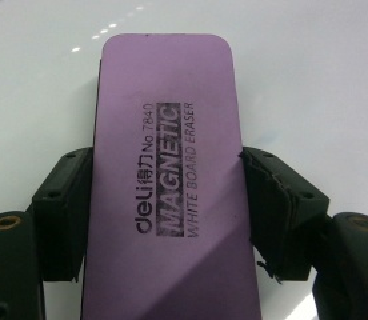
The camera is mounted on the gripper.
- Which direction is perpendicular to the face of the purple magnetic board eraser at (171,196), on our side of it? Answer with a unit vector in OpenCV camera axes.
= (0.12, -0.33, -0.94)
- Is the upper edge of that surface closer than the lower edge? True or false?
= False
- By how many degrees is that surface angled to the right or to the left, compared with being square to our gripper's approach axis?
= Left by 2 degrees
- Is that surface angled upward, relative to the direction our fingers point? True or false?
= True
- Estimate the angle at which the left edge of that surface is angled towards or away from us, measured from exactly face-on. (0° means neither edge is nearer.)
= Towards by 5 degrees
